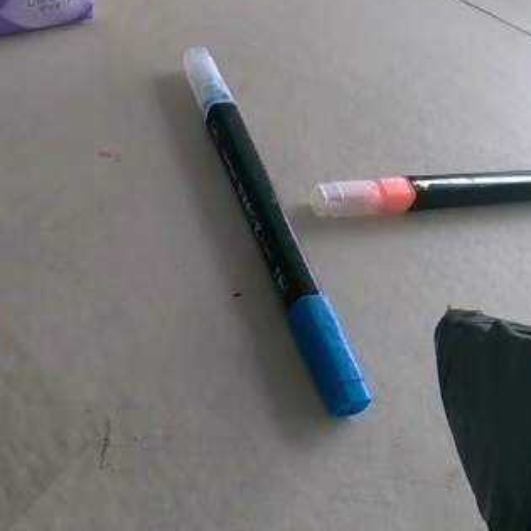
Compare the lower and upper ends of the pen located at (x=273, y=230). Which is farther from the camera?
the upper end
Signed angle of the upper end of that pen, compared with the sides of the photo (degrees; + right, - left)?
-24
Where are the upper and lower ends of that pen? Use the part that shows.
(x=192, y=49) and (x=354, y=414)
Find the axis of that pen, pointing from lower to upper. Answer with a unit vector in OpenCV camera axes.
[-0.33, -0.80, 0.51]
